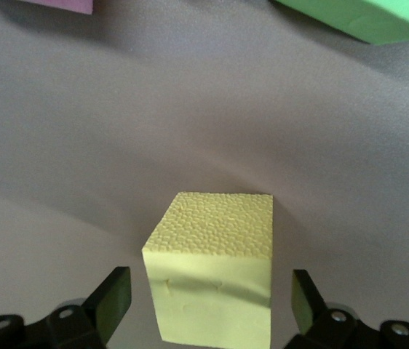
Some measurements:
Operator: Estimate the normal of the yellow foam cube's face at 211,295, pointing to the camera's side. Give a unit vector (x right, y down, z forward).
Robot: x=-0.19, y=0.37, z=-0.91
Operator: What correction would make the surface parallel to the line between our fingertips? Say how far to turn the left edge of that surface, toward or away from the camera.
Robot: Turn it 7 degrees toward the camera.
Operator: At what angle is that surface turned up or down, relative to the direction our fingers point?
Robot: 17 degrees down.
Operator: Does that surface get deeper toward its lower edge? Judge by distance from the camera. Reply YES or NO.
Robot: YES
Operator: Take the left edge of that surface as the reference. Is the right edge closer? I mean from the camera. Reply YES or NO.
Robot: YES
